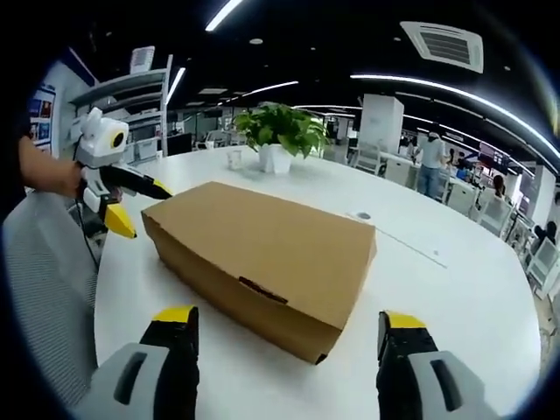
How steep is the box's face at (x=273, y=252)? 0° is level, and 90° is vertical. 1 deg.
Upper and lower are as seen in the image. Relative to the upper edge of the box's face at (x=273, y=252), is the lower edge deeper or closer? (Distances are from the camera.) Closer.
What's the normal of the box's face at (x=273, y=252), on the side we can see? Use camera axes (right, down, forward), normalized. x=0.04, y=-0.90, z=-0.43
